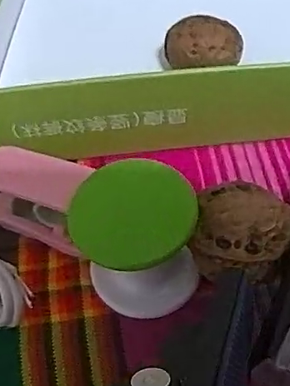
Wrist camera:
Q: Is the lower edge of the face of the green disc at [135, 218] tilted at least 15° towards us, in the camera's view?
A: Yes
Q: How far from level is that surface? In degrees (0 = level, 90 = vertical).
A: 1°
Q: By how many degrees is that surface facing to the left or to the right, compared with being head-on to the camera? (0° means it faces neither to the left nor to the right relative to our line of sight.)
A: 10° left
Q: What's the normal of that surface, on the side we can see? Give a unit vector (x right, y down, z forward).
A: x=-0.12, y=-0.59, z=-0.80
